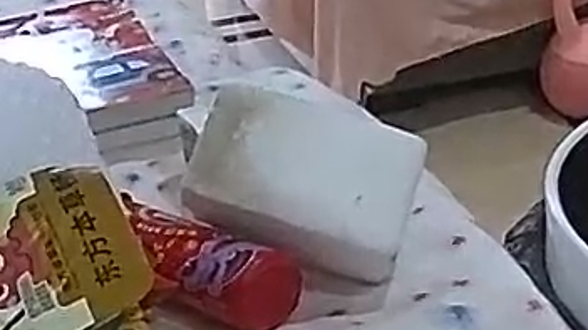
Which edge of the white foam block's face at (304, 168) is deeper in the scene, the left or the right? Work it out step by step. Normal (right, down, forward): (0.12, -0.46, -0.88)
Result: Right
